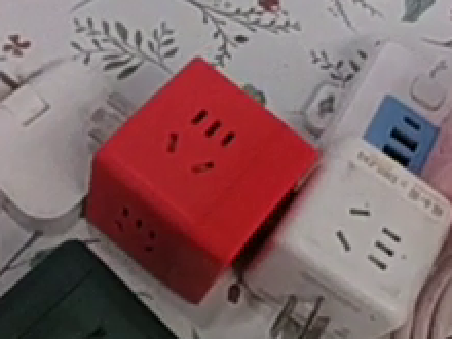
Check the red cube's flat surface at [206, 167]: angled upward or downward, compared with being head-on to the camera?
Upward.

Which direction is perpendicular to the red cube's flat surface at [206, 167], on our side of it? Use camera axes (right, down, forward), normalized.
(0.23, -0.43, -0.87)

